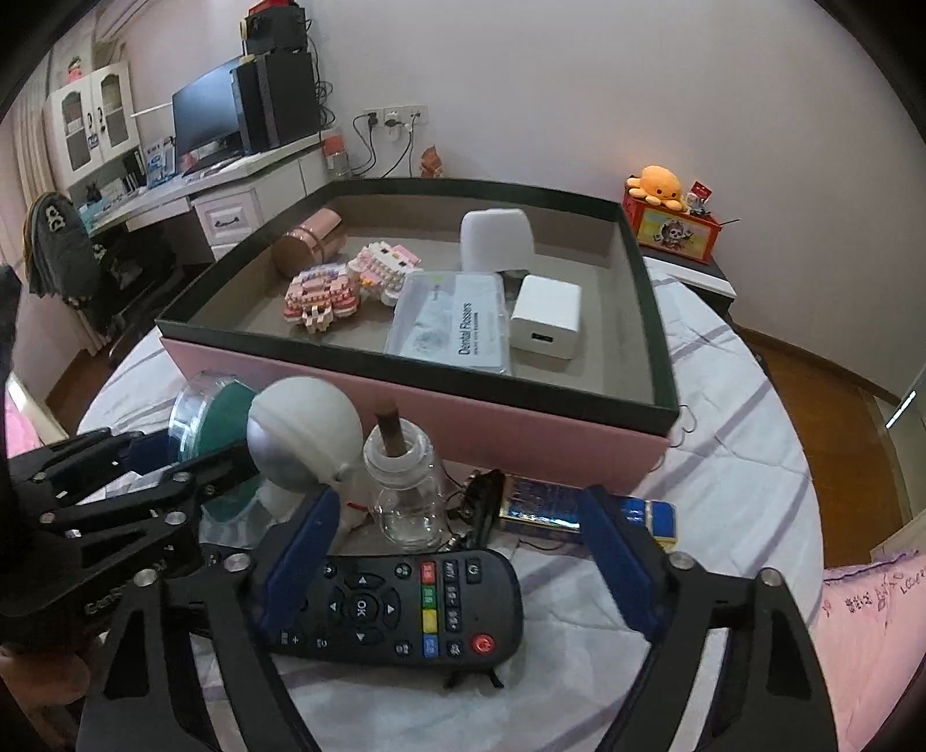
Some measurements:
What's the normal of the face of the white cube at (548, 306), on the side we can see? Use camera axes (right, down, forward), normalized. (0.00, -0.65, -0.76)
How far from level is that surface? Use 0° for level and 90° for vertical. 2°
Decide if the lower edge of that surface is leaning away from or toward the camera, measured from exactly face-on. Toward
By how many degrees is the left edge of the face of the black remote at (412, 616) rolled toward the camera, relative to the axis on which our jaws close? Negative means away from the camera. -5
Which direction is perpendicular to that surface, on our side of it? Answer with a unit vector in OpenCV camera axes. (-0.07, -0.71, -0.70)
